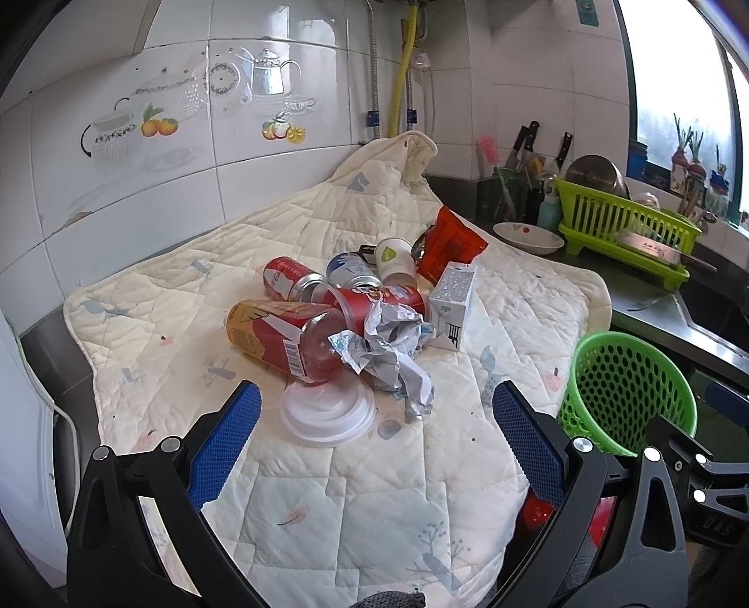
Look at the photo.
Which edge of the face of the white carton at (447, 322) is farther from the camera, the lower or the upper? the lower edge
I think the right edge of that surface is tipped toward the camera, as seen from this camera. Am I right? yes
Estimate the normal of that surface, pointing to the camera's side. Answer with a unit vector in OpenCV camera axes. [-0.42, 0.51, -0.75]
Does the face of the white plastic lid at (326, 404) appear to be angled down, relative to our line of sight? no
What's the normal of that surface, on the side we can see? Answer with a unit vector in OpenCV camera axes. [-0.01, -0.81, -0.59]
